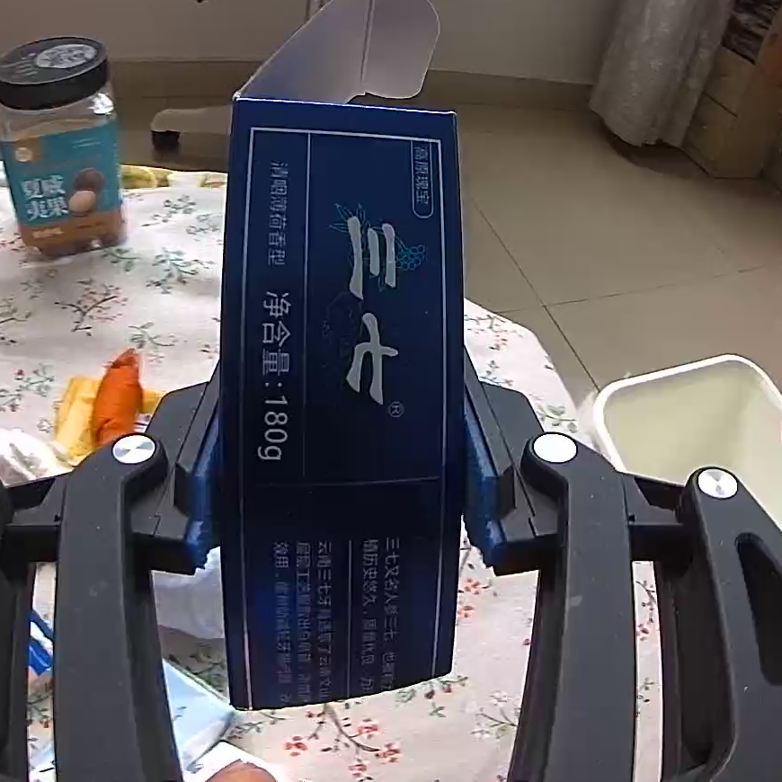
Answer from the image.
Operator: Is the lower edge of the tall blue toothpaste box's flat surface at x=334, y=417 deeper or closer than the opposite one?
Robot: deeper
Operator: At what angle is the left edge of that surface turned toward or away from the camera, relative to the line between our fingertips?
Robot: toward the camera by 8°
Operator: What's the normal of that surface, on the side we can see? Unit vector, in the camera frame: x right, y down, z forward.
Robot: [0.23, 0.17, -0.96]
